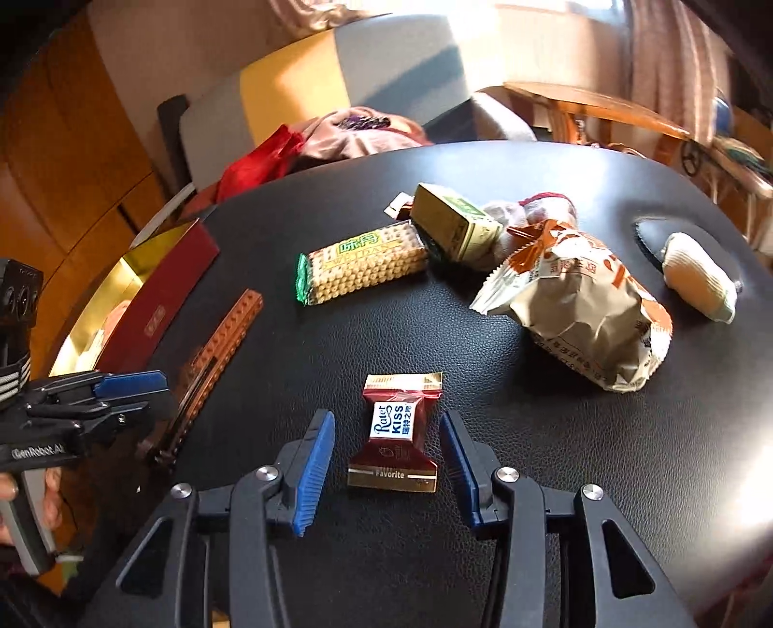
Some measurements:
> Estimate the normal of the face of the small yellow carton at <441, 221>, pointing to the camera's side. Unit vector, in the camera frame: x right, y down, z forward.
(-0.90, 0.10, -0.42)
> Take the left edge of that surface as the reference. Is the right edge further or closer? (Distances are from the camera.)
closer
